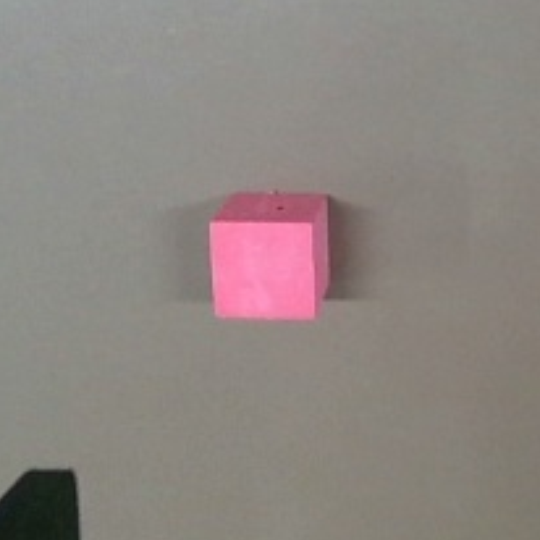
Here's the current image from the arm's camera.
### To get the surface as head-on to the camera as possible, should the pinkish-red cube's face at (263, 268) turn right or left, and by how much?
Turn it 12° right

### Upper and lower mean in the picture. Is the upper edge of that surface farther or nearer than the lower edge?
Nearer

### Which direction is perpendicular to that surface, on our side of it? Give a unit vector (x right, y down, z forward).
(-0.19, 0.34, -0.92)

